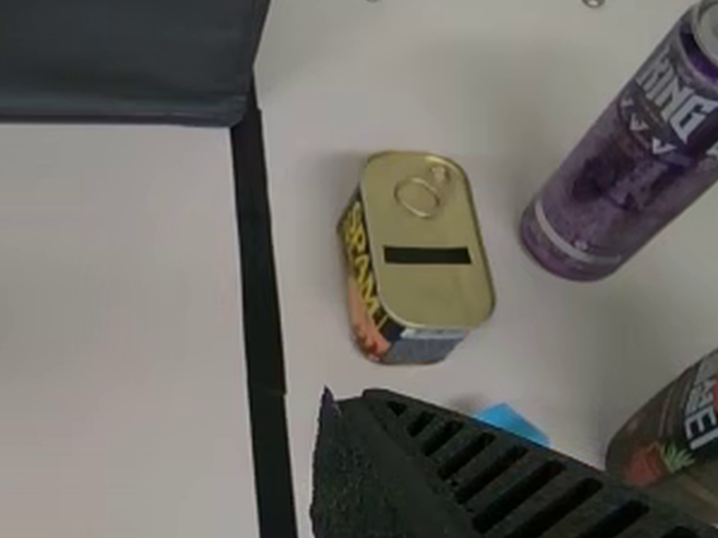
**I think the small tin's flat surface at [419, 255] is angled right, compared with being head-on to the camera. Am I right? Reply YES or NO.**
YES

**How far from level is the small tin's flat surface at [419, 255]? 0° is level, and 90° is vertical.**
1°.

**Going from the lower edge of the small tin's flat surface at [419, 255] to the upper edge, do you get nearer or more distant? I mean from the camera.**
More distant.

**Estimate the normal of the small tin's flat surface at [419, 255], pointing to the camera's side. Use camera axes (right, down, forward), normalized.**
(0.28, -0.51, -0.82)

